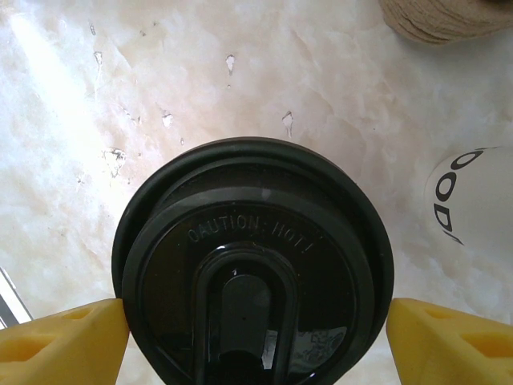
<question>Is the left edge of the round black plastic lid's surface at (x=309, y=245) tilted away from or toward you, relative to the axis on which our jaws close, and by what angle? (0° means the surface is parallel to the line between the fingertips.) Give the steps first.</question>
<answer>Normal (right, down, forward): x=-0.04, y=0.28, z=-0.96
Line between the fingertips: x=1.00, y=0.00, z=0.00
Result: away by 3 degrees</answer>
